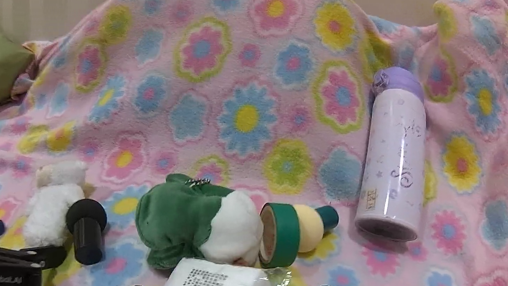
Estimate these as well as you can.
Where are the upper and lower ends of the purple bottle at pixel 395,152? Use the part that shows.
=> 398,67 and 381,237
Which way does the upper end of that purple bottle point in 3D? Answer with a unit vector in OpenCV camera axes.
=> x=0.31, y=-0.85, z=0.43
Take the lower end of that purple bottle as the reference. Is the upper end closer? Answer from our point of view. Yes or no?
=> no
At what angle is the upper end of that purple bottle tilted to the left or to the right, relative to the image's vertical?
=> right by 6°
